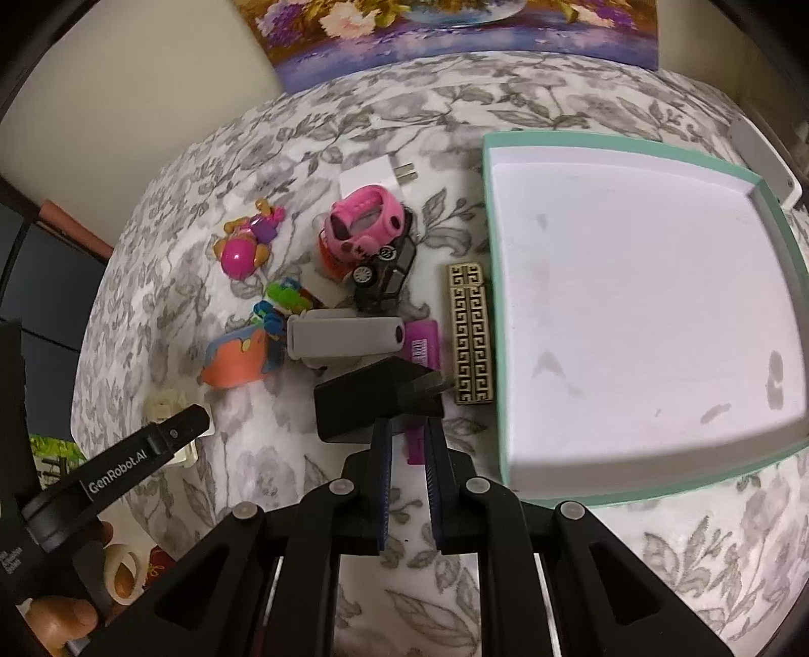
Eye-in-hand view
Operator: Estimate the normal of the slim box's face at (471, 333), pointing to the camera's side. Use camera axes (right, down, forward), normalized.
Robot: (-0.29, -0.31, -0.90)
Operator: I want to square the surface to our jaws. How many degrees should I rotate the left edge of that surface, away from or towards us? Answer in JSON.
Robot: {"turn": "towards", "degrees": 17}
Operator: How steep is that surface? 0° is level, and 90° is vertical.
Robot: 1°.
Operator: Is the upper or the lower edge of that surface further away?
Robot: Upper.
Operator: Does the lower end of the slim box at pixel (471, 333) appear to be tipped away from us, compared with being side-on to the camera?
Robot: No.
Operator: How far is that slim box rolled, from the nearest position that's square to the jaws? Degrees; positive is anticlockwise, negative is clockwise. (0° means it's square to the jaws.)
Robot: 0
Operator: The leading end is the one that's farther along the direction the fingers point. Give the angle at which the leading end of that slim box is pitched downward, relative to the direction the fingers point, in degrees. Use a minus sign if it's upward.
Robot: -59
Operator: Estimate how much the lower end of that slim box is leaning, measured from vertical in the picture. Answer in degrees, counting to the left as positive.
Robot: -4
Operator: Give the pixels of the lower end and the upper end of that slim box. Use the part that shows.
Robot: (475, 403) and (464, 262)
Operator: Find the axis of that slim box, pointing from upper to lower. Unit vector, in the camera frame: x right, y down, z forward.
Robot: (0.00, 0.94, -0.34)
